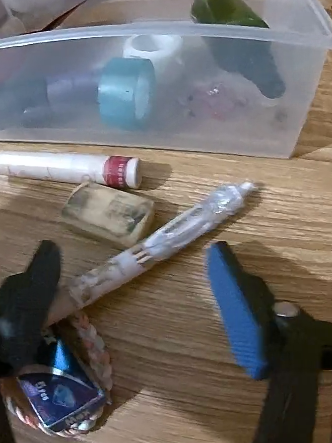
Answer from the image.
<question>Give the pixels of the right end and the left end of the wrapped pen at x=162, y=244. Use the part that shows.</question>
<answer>x=253, y=181 and x=67, y=302</answer>
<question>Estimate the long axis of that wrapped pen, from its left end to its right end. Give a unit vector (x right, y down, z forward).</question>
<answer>x=0.81, y=-0.52, z=0.26</answer>
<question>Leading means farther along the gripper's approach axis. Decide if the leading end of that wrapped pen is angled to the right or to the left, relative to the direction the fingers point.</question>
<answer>right</answer>
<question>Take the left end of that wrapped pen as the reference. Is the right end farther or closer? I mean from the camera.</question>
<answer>farther</answer>
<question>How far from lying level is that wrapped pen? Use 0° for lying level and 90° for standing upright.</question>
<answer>3 degrees</answer>
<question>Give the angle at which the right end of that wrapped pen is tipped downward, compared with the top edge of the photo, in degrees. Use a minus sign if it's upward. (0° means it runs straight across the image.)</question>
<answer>-33</answer>
